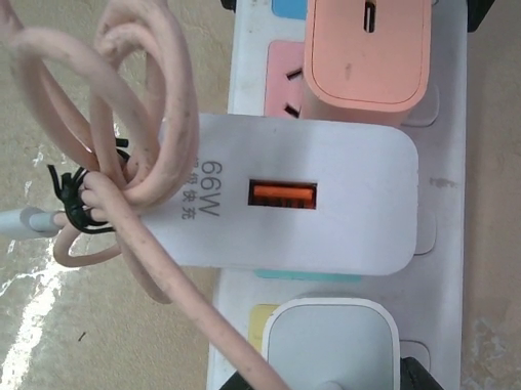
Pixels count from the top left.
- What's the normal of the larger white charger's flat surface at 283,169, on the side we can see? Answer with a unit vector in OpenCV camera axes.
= (-0.06, -0.20, -0.98)
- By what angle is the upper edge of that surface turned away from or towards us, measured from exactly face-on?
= away by 15 degrees
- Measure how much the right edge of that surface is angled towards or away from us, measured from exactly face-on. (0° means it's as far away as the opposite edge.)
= 0 degrees
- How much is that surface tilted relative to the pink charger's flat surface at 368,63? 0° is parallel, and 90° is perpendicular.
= 1 degree
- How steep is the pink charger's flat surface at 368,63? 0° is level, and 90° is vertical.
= 7 degrees
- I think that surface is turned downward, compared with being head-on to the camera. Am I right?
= nope
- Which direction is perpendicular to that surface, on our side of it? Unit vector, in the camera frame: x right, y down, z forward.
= (-0.05, -0.18, -0.98)
